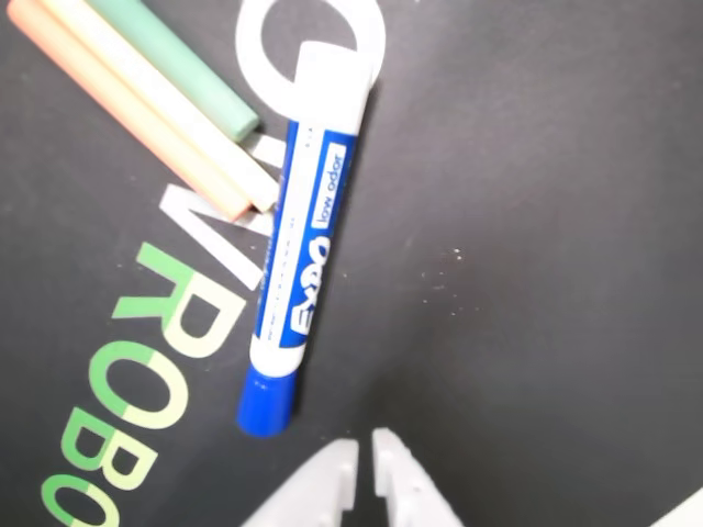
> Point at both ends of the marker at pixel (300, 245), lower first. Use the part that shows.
(258, 436) and (342, 47)
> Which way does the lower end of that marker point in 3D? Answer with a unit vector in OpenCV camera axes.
(-0.25, 0.91, 0.34)
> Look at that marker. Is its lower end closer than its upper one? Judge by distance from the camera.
No
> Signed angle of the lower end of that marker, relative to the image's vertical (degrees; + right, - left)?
-12
